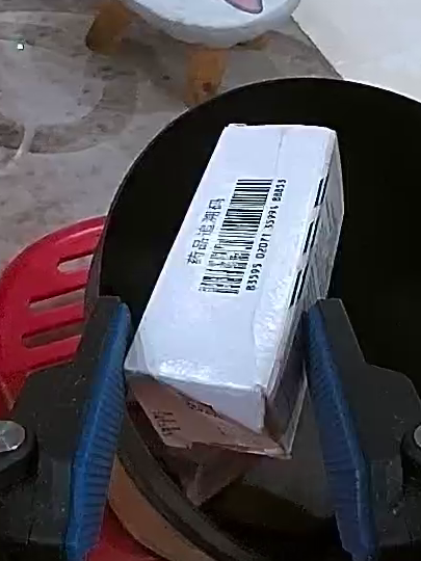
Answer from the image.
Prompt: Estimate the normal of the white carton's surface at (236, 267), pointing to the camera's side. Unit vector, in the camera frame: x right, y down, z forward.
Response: (-0.17, -0.62, -0.77)

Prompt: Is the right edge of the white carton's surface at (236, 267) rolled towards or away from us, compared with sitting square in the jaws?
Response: Towards

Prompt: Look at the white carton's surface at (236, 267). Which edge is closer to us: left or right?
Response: Right

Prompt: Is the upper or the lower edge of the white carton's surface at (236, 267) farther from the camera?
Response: Upper

